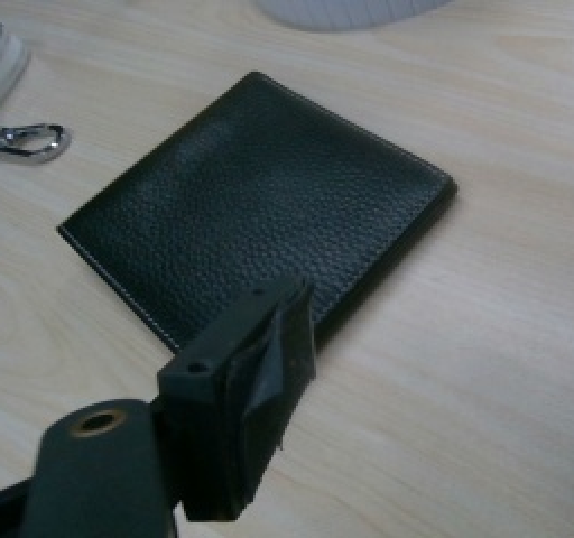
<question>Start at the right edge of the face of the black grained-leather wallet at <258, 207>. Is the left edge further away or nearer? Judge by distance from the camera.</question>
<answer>further away</answer>
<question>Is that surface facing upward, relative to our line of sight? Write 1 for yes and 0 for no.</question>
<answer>1</answer>
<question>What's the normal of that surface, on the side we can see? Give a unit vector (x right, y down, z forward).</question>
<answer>x=-0.43, y=-0.46, z=-0.78</answer>
